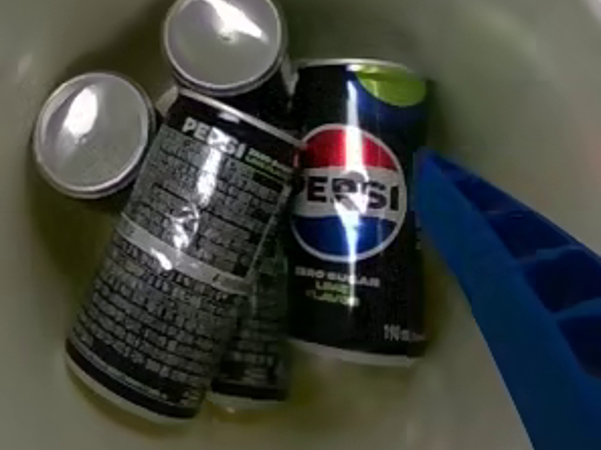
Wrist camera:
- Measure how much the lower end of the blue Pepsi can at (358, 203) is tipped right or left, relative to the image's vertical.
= 1 degree left
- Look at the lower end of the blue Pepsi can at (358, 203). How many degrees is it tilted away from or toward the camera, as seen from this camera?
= 8 degrees toward
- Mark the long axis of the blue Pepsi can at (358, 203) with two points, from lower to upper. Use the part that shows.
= (354, 359) and (361, 59)
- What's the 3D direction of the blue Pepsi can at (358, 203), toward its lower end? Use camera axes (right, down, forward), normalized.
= x=-0.08, y=0.99, z=-0.10
